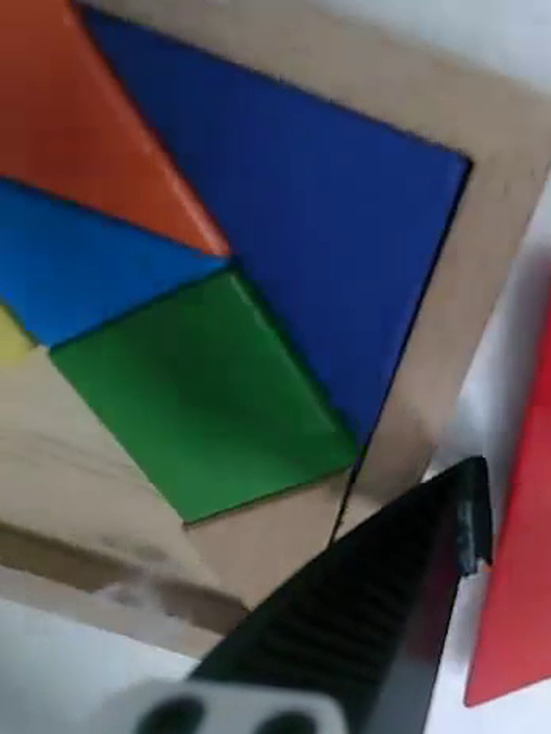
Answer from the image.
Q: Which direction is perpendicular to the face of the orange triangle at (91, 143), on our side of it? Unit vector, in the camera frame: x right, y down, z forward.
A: x=-0.34, y=0.43, z=-0.84
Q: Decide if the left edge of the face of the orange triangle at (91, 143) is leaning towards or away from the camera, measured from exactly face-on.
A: Away
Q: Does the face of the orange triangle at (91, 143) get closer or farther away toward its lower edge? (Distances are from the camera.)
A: Farther away
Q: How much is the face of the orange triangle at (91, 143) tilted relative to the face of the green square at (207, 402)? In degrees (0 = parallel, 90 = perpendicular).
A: 3°
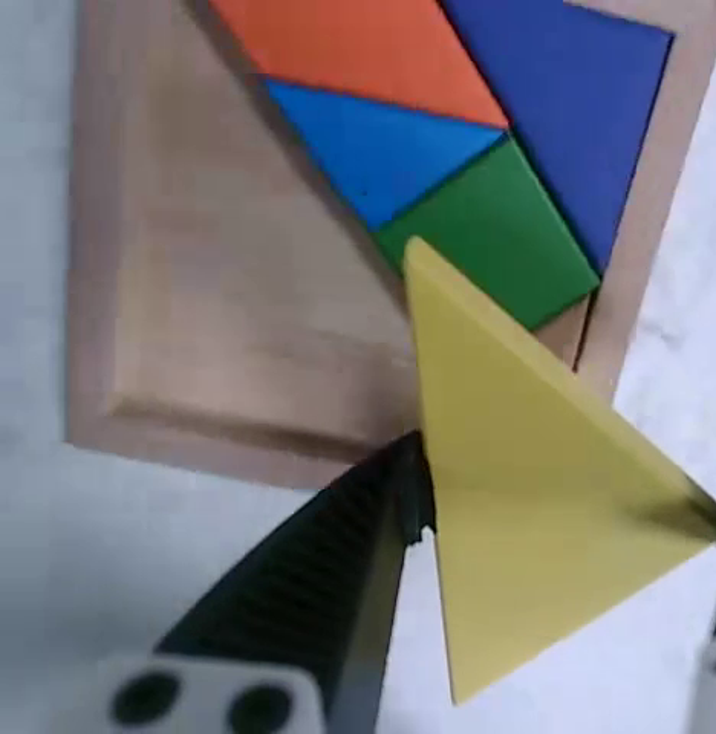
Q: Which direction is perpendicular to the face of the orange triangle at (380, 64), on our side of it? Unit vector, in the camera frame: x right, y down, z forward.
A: x=-0.18, y=0.30, z=-0.94
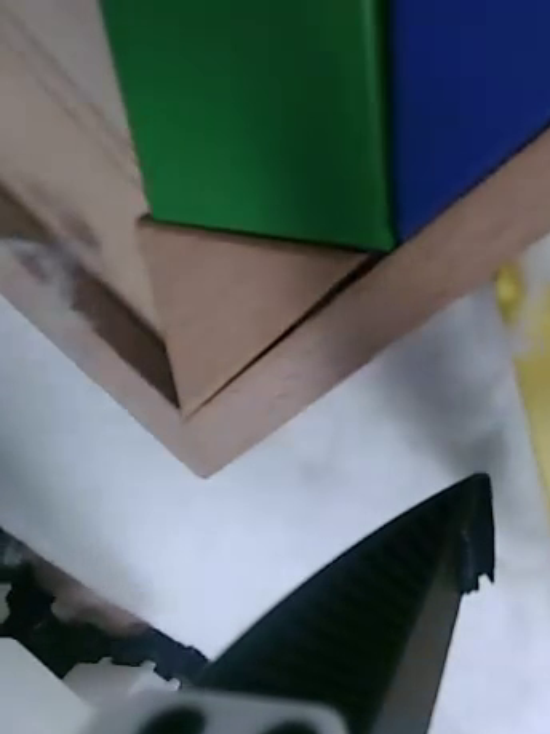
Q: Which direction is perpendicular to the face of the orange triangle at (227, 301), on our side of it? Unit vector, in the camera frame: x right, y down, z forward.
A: x=-0.53, y=0.50, z=-0.68
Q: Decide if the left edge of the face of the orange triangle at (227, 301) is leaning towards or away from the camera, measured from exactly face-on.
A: Away
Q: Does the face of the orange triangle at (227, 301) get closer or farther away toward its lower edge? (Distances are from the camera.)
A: Farther away
